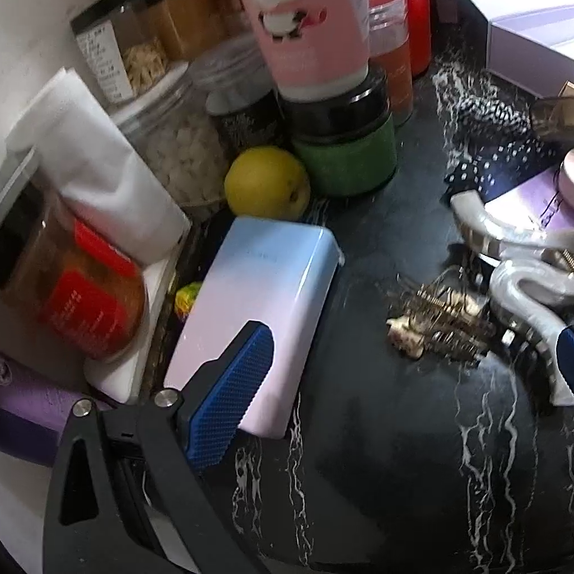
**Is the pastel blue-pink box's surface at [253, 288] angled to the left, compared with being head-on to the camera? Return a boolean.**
true

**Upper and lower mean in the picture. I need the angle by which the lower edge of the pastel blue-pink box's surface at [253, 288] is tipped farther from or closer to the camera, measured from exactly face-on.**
closer to the camera by 27°

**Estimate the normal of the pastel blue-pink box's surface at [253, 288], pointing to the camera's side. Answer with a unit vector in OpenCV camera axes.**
x=-0.32, y=-0.42, z=-0.85

